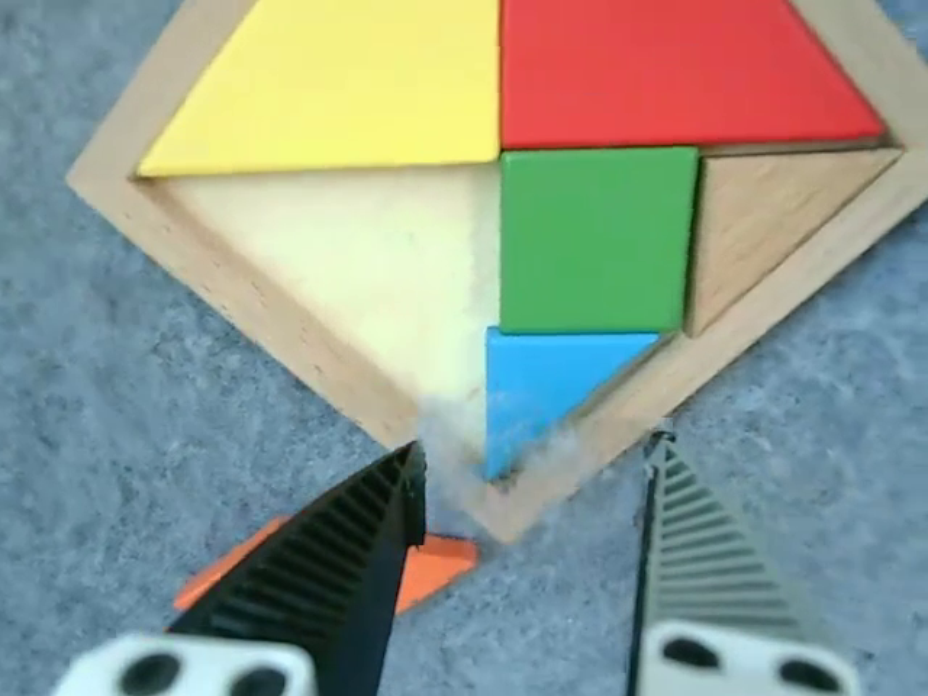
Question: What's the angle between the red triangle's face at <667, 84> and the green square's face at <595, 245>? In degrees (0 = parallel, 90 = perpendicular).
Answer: 2 deg

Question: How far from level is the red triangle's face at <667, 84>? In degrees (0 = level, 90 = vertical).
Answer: 1 deg

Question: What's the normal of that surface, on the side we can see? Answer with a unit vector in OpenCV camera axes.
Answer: [-0.04, 0.35, -0.94]

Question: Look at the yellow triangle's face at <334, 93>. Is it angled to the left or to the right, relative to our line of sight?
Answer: left

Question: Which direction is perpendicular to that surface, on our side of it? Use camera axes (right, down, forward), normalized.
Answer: [-0.10, 0.37, -0.92]

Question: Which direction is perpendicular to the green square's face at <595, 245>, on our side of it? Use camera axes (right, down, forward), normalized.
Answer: [-0.08, 0.37, -0.92]

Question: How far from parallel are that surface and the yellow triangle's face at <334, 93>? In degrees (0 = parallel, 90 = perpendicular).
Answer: 2 deg

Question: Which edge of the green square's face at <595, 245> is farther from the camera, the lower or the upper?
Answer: lower

